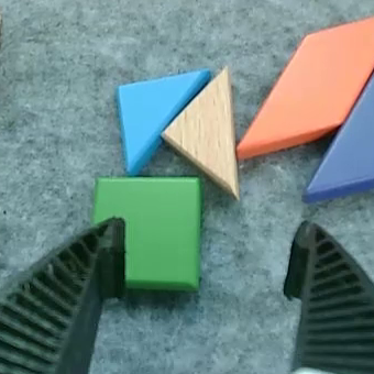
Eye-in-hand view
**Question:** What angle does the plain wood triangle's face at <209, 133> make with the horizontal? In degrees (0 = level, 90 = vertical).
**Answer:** 3°

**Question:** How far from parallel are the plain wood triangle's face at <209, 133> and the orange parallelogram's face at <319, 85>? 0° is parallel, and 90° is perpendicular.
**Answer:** 2°

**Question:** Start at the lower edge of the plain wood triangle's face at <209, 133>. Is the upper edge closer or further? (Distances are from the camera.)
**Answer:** further

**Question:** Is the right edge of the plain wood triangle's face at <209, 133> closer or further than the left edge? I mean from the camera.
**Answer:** closer

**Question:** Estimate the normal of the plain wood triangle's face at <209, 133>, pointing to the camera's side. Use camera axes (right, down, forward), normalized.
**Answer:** x=-0.18, y=-0.32, z=-0.93

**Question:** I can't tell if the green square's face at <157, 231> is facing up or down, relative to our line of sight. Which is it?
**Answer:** up

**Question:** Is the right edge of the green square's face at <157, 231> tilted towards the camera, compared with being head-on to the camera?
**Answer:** yep

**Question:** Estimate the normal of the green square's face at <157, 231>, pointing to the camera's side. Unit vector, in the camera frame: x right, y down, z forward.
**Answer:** x=-0.12, y=-0.32, z=-0.94

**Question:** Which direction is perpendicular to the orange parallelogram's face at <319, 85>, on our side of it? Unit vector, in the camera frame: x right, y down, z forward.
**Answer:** x=-0.14, y=-0.30, z=-0.94

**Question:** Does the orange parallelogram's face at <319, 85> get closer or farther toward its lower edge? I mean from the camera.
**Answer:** closer

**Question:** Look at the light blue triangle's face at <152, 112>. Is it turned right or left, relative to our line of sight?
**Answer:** left

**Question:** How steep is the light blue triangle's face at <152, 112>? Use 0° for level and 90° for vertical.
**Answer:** 2°

